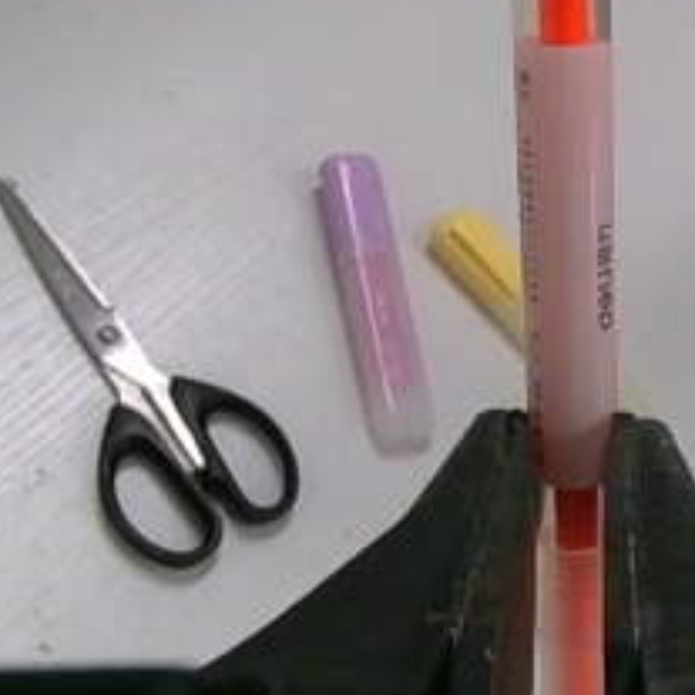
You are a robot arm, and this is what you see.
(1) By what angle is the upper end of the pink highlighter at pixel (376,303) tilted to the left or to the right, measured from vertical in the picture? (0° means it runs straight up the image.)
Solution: 11 degrees left
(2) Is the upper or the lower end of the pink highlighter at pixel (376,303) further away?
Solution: upper
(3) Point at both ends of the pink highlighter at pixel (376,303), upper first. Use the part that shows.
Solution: (347,153) and (404,451)
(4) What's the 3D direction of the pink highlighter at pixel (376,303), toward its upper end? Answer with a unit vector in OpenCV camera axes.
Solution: x=-0.17, y=-0.94, z=0.28
